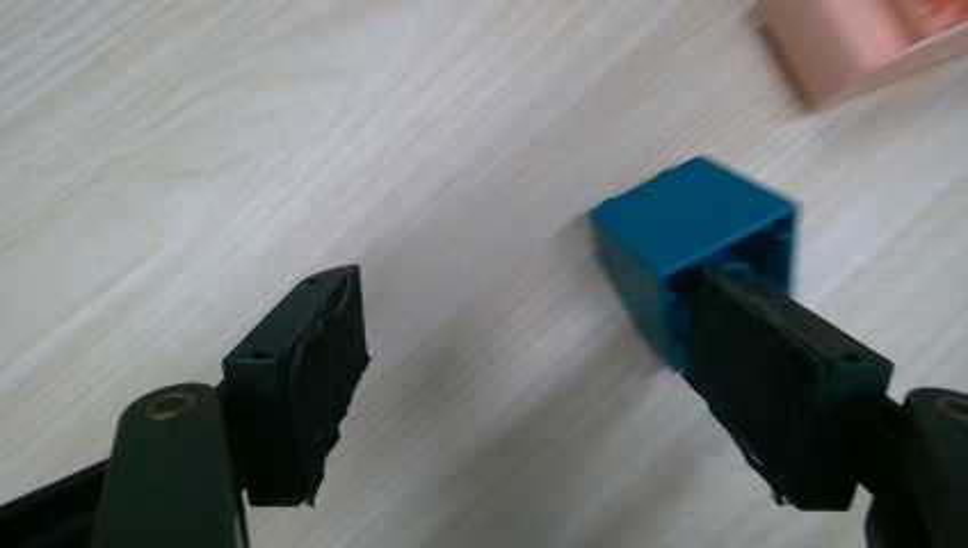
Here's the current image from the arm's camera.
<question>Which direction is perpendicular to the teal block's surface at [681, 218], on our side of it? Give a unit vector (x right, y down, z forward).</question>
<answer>x=-0.35, y=-0.71, z=-0.61</answer>
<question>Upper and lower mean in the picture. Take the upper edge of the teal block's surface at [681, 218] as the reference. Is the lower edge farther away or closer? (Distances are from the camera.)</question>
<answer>closer</answer>
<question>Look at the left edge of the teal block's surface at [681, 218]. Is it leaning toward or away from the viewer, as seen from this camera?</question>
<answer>away</answer>
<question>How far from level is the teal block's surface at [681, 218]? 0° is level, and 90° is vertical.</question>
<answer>42 degrees</answer>
